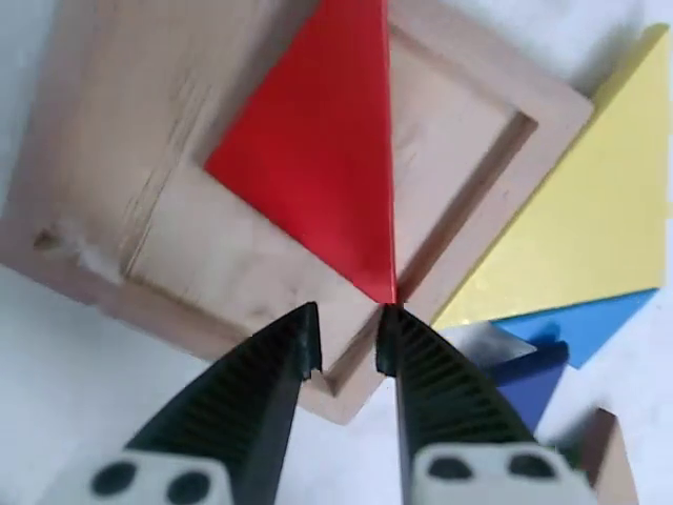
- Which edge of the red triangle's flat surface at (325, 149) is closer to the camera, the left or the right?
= right
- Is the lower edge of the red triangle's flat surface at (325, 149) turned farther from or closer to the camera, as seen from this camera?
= farther
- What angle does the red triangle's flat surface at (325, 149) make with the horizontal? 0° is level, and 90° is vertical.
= 4 degrees
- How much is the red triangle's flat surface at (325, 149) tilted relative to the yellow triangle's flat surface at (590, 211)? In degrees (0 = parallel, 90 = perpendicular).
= 6 degrees
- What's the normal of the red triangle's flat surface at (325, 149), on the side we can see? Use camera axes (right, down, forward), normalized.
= [-0.15, 0.45, -0.88]
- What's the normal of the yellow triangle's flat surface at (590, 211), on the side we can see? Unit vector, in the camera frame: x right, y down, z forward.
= [-0.06, 0.39, -0.92]
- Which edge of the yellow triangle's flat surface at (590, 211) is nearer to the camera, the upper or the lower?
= upper
